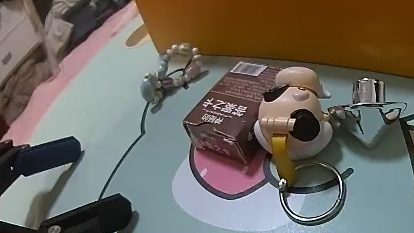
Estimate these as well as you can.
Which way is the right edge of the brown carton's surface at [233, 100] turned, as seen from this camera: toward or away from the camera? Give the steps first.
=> Normal (right, down, forward): (-0.38, -0.71, -0.60)
Result: Toward the camera
